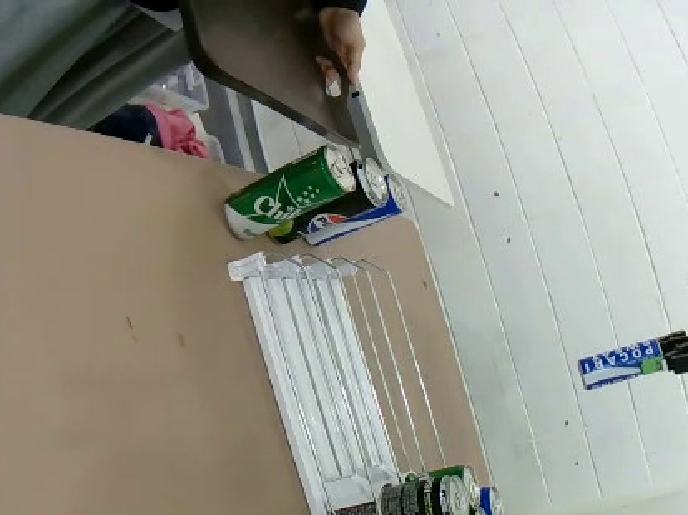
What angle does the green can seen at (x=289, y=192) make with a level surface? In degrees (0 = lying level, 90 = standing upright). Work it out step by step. Ends: left (x=228, y=224); right (x=352, y=161)
Axis, right to left (right, down, forward): x=-0.82, y=0.34, z=0.46
Up: x=0.86, y=-0.32, z=-0.39
Result: 85°
